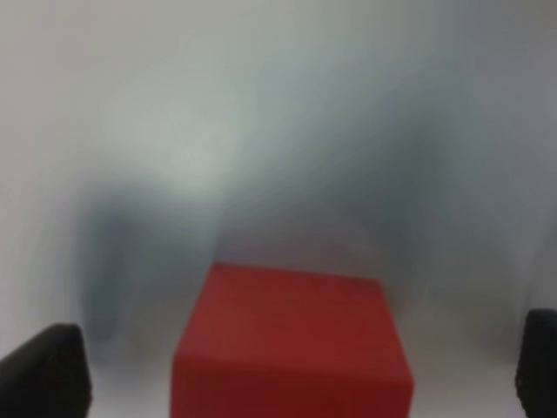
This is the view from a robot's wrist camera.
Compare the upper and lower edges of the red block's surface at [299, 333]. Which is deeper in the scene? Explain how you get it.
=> Normal (right, down, forward): x=0.10, y=-0.95, z=-0.29
Result: The upper edge.
